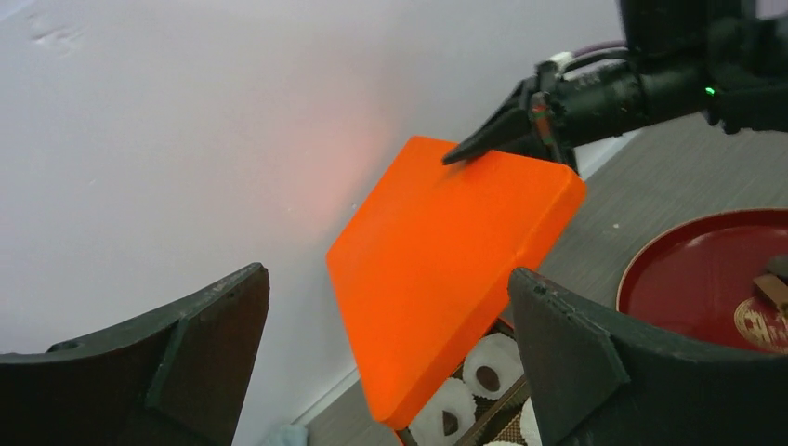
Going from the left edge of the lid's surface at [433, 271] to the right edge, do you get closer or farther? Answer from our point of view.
closer

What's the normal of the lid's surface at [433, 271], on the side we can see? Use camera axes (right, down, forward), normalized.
x=-0.75, y=-0.54, z=-0.39

